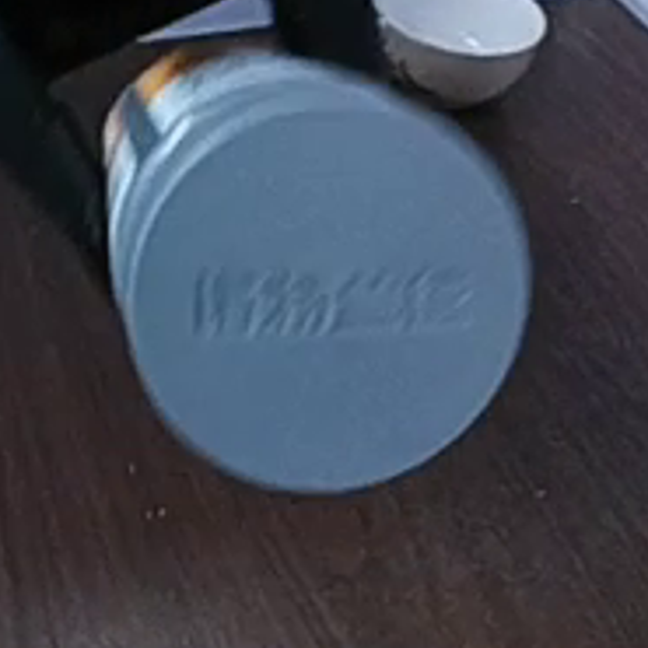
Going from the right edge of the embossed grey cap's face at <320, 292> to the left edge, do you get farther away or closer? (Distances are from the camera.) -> Closer
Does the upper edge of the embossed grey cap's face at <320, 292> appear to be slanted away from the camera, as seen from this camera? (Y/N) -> N
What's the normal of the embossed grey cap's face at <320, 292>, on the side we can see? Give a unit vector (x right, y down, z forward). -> [0.23, 0.37, -0.90]
